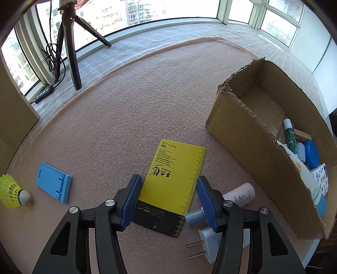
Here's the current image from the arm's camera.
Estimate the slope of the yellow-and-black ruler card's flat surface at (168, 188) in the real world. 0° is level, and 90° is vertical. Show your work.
Normal (right, down, forward): (0.00, -0.46, -0.89)
Up: (0.01, -0.46, -0.89)
Result: 0 degrees
